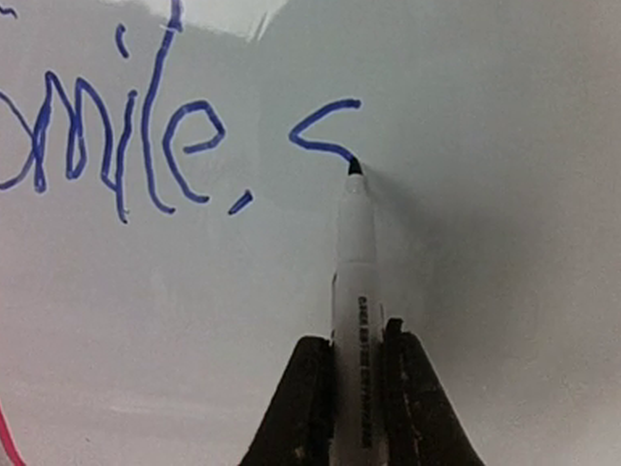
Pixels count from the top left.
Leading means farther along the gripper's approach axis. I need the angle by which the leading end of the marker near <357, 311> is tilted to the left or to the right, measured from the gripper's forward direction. 0°
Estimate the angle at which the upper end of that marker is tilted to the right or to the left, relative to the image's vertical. 1° left
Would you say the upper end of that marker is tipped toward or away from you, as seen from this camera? away
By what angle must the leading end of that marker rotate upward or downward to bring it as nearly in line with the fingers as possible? turn it 8° up
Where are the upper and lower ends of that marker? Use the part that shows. <355, 157> and <360, 465>
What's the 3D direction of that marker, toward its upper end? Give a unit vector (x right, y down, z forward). x=0.06, y=-0.56, z=0.83
